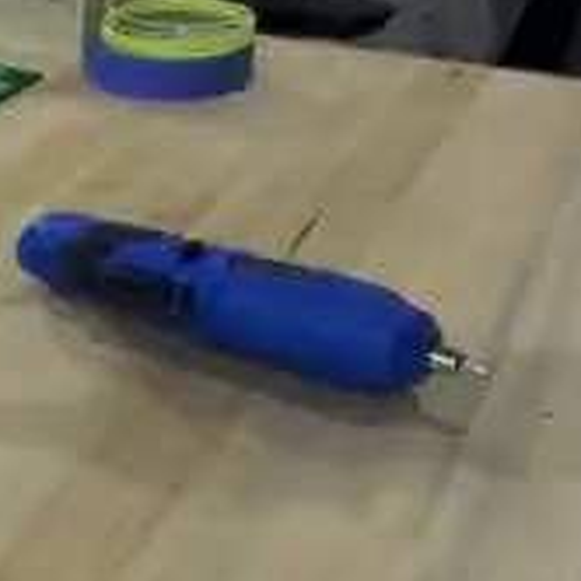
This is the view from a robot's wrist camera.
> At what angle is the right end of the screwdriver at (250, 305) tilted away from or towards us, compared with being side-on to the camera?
towards by 26°
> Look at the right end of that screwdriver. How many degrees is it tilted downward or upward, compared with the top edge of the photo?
down by 16°
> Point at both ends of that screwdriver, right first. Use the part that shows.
(488, 372) and (20, 239)
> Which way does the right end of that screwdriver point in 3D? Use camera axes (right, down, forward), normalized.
x=0.88, y=0.25, z=-0.40
